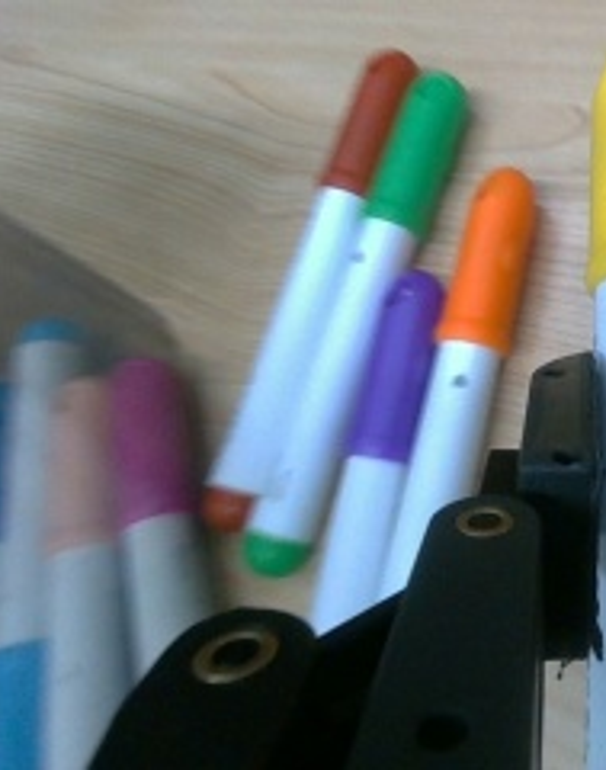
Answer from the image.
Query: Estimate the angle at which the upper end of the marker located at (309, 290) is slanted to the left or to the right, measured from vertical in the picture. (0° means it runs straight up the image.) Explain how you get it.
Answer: Ends: upper (397, 50); lower (222, 530)
Result: 20° to the right
